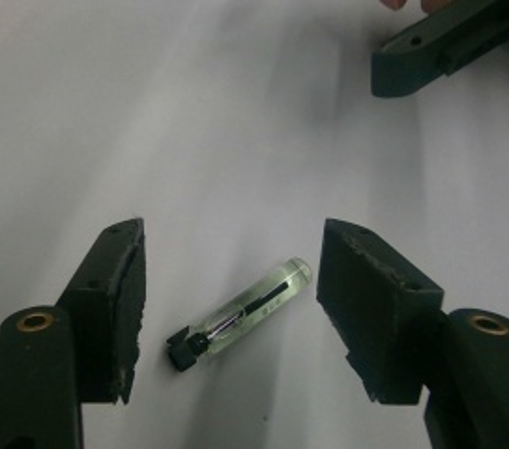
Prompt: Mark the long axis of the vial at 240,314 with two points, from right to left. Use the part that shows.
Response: 309,267 and 171,362

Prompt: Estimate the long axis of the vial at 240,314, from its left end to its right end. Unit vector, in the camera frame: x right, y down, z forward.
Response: (0.74, -0.43, 0.53)

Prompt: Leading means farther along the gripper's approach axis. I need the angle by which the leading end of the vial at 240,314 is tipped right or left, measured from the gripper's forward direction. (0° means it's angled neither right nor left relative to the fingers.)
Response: Right by 57 degrees.

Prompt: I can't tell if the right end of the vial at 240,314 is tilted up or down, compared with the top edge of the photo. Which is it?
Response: Up.

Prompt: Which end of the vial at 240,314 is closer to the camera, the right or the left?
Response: The left end.

